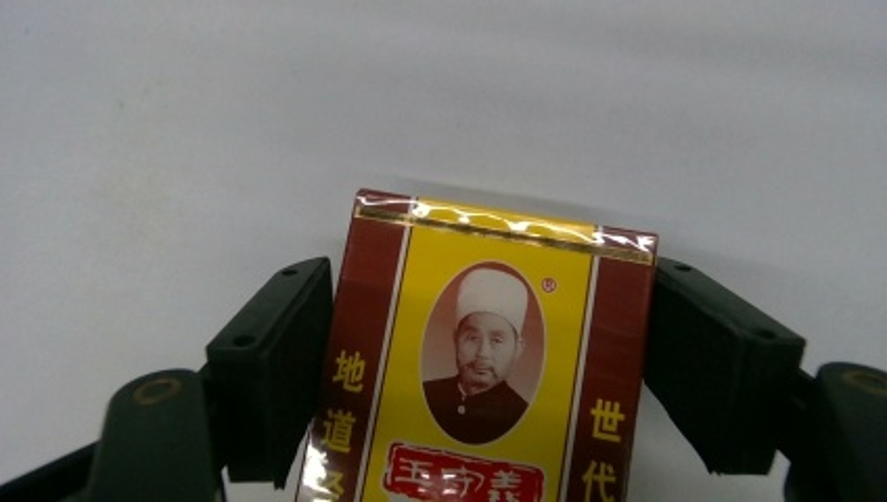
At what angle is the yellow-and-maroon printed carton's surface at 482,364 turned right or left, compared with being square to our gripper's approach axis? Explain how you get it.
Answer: Normal (right, down, forward): x=-0.08, y=-0.08, z=-0.99
Fingers: x=-0.01, y=-0.31, z=0.95
Result: 5 degrees left.
